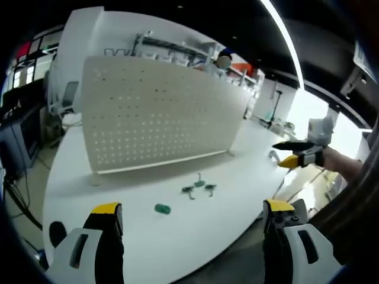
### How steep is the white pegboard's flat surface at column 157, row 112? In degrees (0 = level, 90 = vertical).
90 degrees.

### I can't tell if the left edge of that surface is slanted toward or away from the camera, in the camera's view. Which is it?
Toward the camera.

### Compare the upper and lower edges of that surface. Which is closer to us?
The upper edge.

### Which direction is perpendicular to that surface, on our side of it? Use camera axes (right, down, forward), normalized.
x=0.53, y=0.50, z=-0.68

